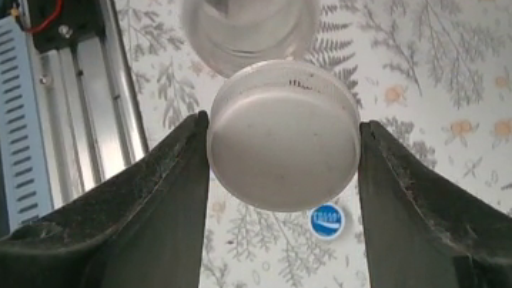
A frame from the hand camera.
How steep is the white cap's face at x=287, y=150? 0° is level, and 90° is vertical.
51 deg
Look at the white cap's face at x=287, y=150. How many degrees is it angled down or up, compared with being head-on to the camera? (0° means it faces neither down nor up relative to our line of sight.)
35 deg down
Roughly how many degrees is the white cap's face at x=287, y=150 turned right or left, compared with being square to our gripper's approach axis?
1 deg right
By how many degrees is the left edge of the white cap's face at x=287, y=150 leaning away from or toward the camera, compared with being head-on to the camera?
0 deg
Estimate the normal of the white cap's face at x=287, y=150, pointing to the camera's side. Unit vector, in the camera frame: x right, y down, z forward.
[-0.04, 0.57, -0.82]
